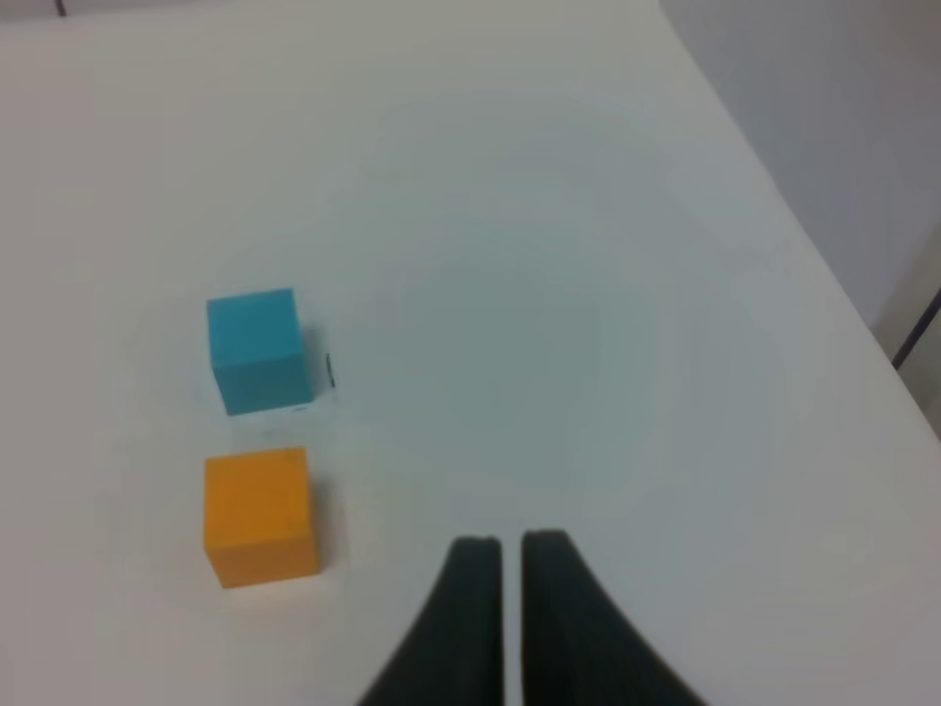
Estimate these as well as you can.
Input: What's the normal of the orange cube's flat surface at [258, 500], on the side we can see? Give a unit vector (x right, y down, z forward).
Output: (0.04, -0.61, -0.79)
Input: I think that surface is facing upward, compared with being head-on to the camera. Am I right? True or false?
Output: True.
